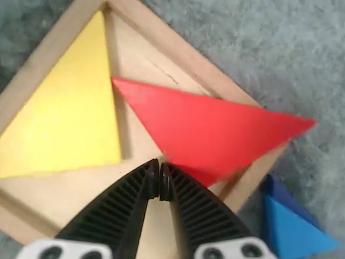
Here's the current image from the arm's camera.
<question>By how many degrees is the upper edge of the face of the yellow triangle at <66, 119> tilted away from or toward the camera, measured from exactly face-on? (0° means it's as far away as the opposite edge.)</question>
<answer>toward the camera by 3°</answer>
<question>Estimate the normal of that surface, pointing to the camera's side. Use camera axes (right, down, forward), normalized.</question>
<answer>(0.08, 0.09, -0.99)</answer>
